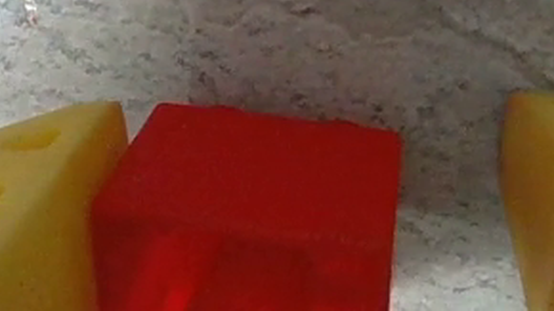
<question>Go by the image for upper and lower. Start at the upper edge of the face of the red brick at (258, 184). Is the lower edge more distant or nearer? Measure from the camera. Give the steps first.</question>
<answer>Normal (right, down, forward): (0.00, -0.79, -0.61)
Result: nearer</answer>
